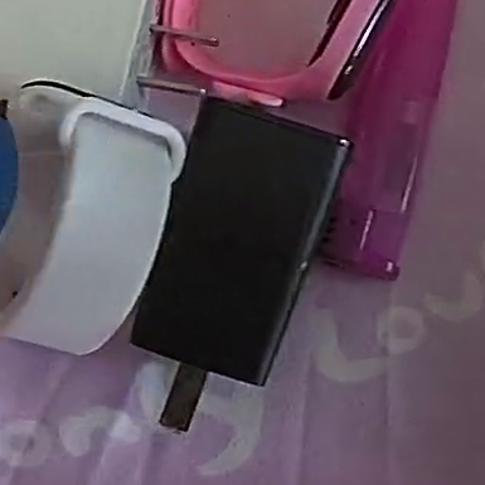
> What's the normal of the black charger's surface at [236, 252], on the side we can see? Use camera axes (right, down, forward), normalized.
(0.04, 0.00, -1.00)
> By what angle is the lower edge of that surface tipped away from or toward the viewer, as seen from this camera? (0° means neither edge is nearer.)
Away by 1 degree
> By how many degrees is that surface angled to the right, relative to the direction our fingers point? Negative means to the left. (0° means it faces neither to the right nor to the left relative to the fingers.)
7
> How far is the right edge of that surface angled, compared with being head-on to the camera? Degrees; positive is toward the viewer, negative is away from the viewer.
-2
